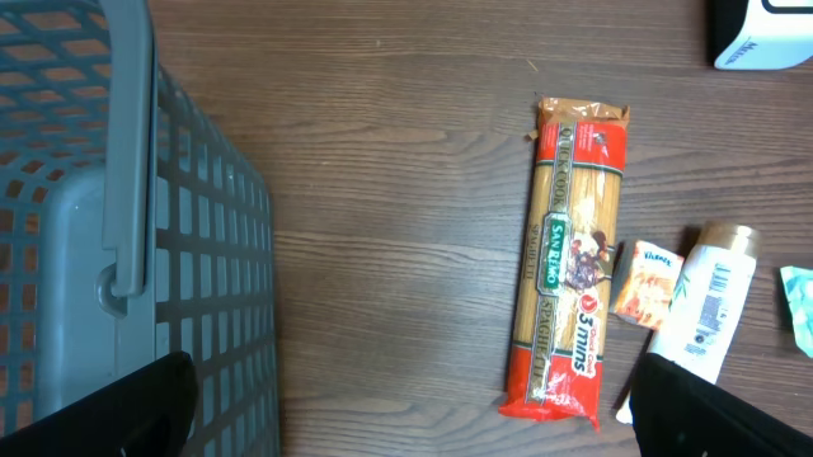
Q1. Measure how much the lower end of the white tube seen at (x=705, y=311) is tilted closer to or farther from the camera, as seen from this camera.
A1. 3° farther.

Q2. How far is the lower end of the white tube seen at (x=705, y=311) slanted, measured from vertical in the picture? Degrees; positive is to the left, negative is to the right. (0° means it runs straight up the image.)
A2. 19

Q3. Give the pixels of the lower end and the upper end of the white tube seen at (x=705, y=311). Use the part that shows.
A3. (x=684, y=372) and (x=726, y=248)

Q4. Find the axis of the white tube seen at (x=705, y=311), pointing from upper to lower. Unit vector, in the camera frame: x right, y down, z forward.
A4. [-0.27, 0.96, 0.06]

